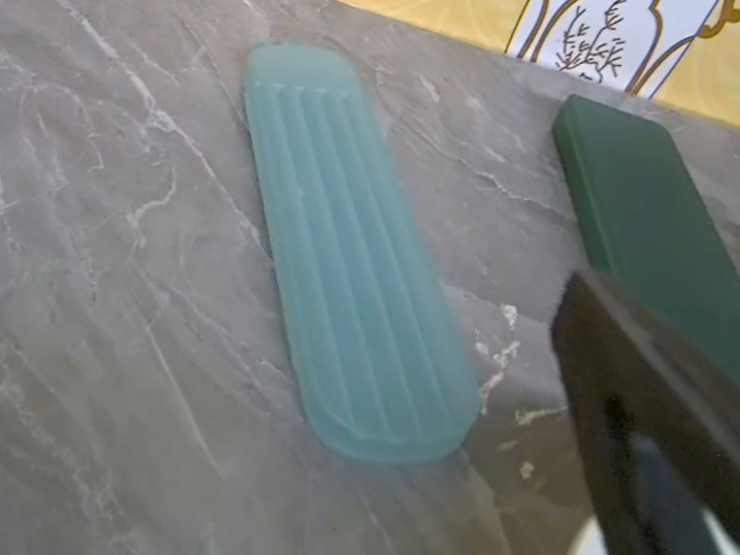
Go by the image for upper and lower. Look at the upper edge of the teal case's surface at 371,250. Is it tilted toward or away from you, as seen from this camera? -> away
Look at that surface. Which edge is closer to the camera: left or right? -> left
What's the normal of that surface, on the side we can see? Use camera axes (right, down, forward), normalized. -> (0.41, -0.48, -0.78)
